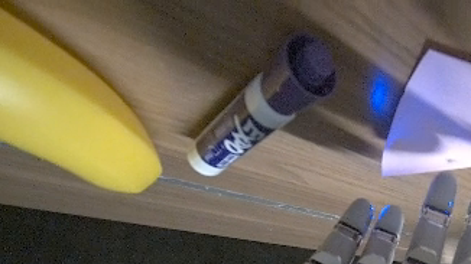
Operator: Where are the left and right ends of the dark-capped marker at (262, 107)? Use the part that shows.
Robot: (193, 169) and (329, 48)
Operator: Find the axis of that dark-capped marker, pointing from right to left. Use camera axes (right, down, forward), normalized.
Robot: x=-0.38, y=0.34, z=0.86
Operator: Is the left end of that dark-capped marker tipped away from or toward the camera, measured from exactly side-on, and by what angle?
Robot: Away by 58°.
